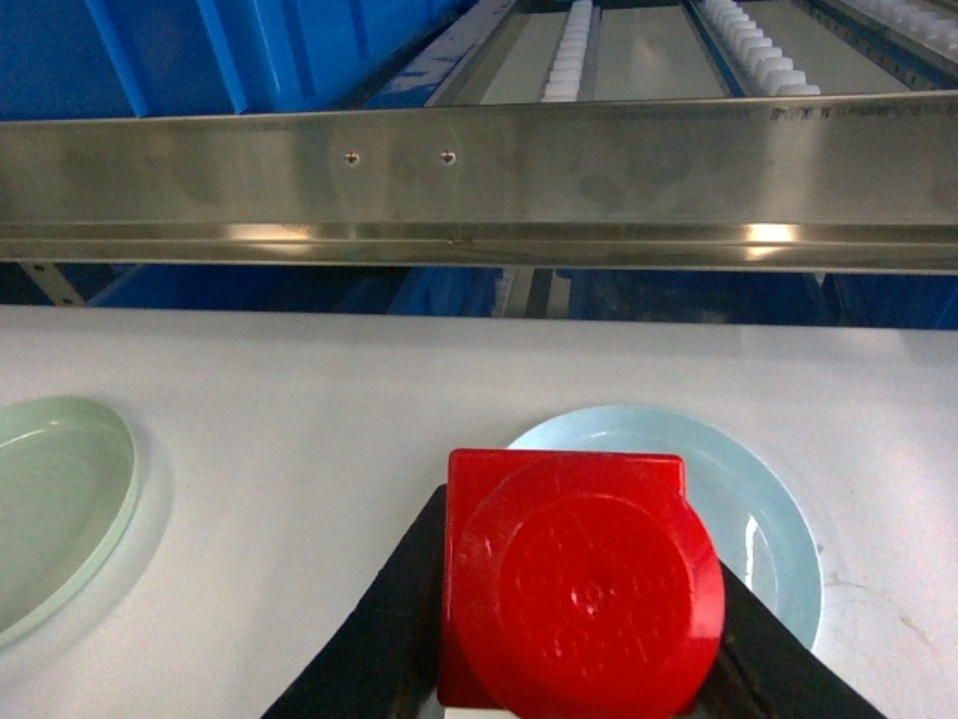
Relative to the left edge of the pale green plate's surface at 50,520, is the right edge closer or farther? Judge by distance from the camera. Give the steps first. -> Normal (right, down, forward): (-0.14, -0.66, -0.74)
Result: closer
